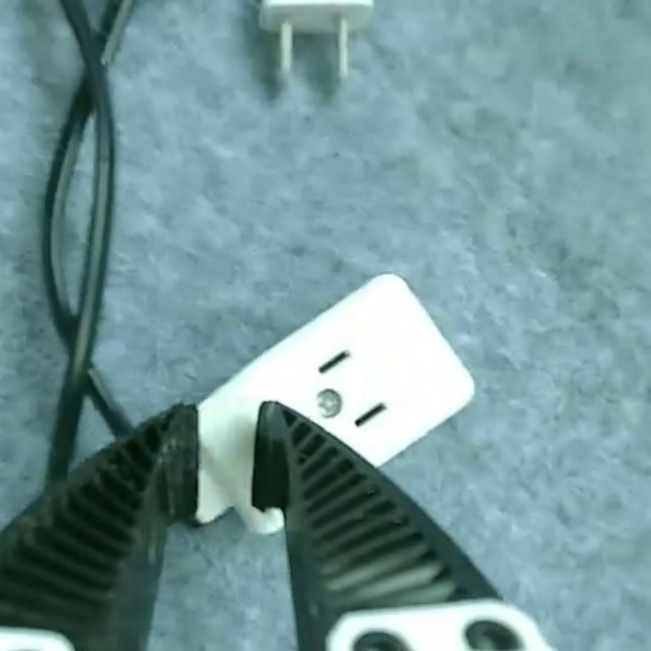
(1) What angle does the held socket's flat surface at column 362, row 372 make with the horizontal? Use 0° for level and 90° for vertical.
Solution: 4°
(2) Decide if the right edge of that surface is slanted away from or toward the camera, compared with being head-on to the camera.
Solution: Away
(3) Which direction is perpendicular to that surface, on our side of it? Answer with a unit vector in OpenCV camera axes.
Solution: (0.17, -0.05, -0.98)
